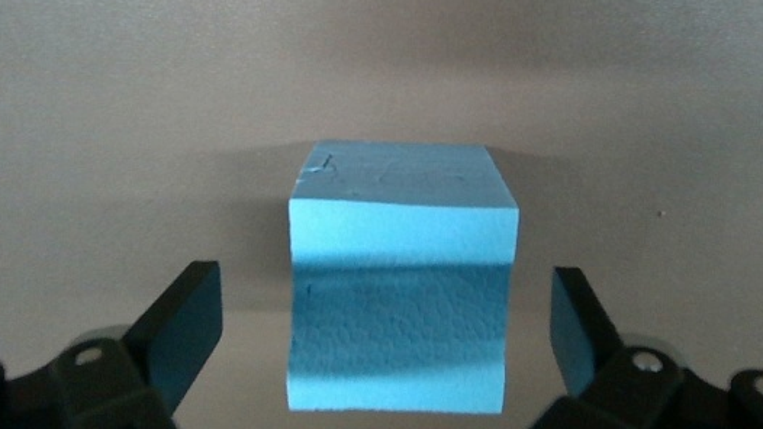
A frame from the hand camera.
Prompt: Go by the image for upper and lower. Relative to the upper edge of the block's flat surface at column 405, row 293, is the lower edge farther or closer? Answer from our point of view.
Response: farther

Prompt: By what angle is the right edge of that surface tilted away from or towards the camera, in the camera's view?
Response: away by 3 degrees

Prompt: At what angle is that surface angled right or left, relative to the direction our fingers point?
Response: right by 4 degrees

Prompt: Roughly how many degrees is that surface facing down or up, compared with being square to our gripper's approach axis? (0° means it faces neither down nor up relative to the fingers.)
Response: down by 1 degree

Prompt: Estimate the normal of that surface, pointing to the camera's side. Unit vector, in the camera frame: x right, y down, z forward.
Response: (0.00, 0.32, -0.95)

